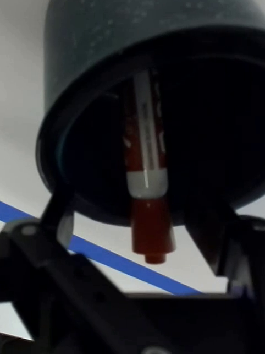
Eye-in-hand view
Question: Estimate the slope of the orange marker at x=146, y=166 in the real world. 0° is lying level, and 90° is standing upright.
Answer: 45 degrees

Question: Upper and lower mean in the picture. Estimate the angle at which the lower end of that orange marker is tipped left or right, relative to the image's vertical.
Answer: 5 degrees right

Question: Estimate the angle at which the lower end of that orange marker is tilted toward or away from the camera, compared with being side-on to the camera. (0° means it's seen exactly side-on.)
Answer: 7 degrees away from the camera

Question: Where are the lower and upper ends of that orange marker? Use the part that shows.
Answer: x=154, y=263 and x=138, y=71

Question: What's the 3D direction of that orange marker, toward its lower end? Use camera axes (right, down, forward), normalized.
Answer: (0.08, 0.99, 0.14)

